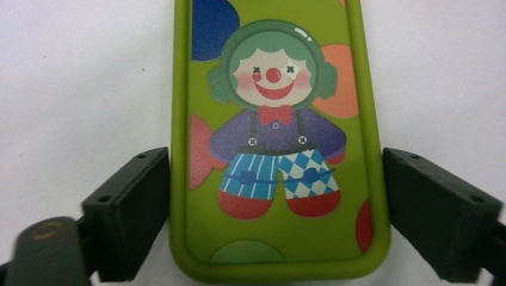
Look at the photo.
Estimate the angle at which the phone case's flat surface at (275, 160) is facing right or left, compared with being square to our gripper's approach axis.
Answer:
0°
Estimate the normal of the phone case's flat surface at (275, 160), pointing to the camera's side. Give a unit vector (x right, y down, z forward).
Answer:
(-0.01, -0.13, -0.99)
